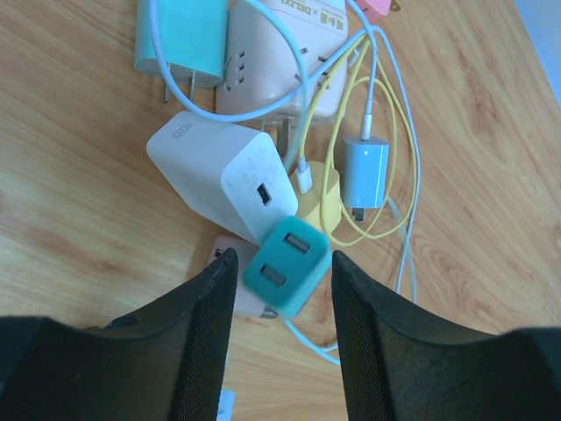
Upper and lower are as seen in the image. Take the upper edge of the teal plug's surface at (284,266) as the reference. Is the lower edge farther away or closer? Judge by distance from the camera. Closer.
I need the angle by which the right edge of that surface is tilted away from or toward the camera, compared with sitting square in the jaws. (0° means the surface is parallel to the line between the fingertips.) Toward the camera by 12°.
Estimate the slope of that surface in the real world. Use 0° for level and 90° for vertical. 54°.
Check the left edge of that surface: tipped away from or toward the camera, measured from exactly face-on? Away from the camera.
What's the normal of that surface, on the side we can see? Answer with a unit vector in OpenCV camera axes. (-0.23, -0.39, -0.89)
